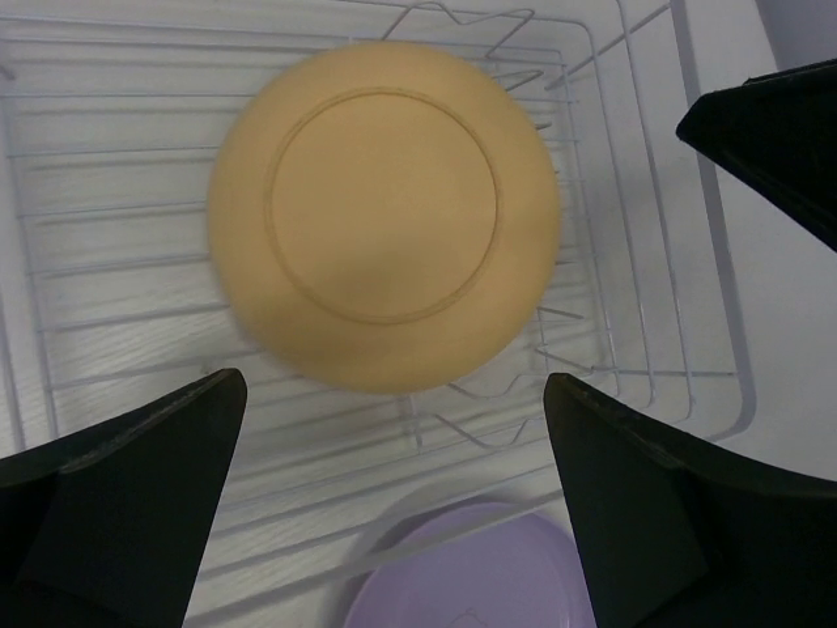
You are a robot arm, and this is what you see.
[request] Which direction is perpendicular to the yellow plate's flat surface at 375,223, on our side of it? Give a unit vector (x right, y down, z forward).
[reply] [0.09, -0.02, -1.00]
